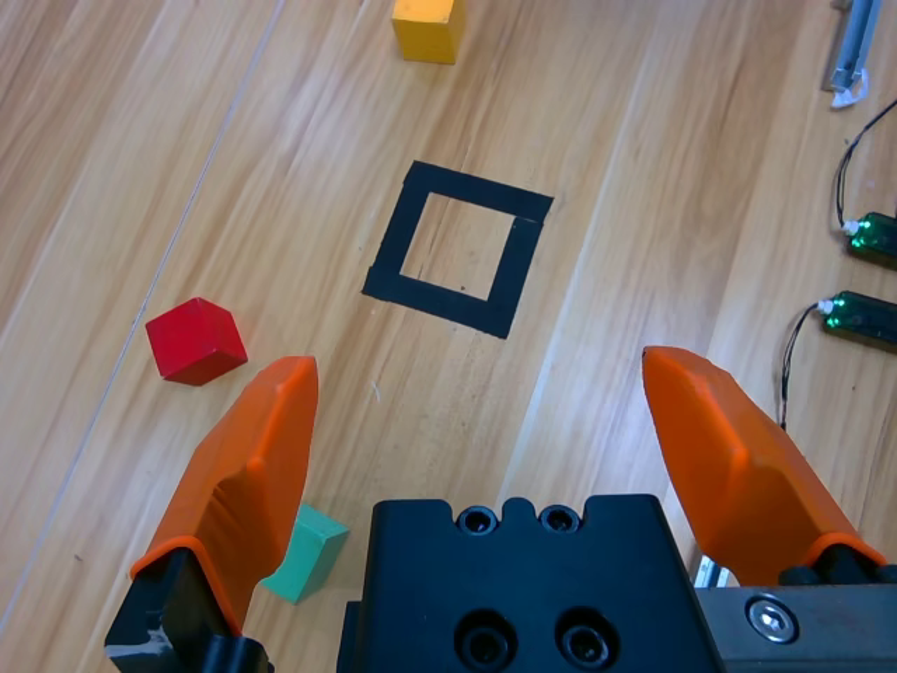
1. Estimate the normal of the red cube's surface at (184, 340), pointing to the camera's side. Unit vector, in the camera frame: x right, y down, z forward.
[-0.15, -0.19, -0.97]
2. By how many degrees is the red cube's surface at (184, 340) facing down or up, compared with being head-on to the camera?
Up by 13 deg.
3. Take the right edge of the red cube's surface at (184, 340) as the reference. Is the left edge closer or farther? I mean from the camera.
Farther.
